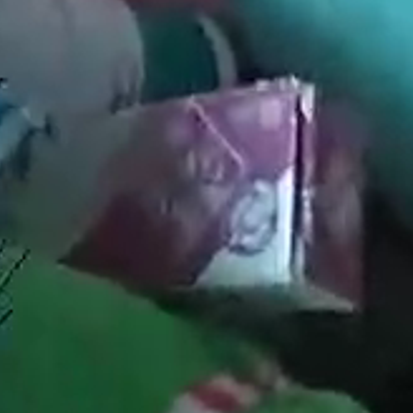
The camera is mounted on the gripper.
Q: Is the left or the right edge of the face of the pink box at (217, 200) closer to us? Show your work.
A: Normal (right, down, forward): [-0.44, -0.20, -0.88]
Result: right
